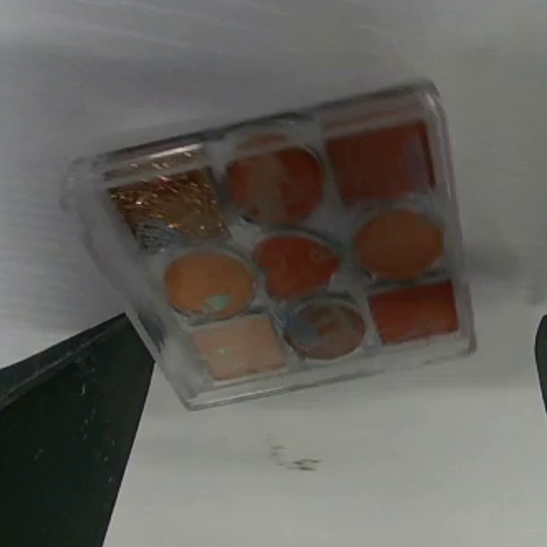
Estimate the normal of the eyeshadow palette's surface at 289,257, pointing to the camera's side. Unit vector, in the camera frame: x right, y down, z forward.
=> [0.02, 0.58, -0.81]
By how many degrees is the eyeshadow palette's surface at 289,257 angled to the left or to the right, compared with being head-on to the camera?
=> Right by 3°.
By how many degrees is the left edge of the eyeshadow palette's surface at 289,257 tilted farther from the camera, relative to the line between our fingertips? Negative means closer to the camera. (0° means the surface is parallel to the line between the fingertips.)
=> -8
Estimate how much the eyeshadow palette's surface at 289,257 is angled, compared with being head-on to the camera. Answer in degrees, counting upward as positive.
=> -34
